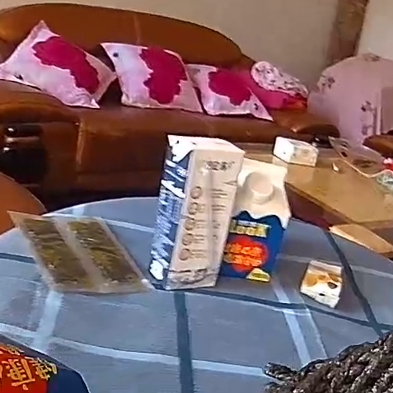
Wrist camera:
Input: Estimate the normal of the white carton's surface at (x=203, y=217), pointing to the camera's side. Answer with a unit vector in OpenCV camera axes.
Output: x=0.49, y=0.36, z=-0.79
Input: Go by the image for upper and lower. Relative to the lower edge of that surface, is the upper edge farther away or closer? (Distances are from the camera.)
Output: closer
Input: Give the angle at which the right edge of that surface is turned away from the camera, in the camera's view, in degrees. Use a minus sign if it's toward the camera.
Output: 33
